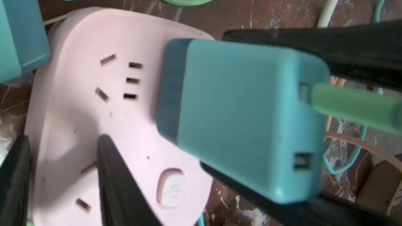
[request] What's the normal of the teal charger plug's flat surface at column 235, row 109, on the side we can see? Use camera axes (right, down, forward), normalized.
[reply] x=-0.57, y=0.02, z=-0.82
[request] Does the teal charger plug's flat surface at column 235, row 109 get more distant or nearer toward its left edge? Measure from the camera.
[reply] more distant
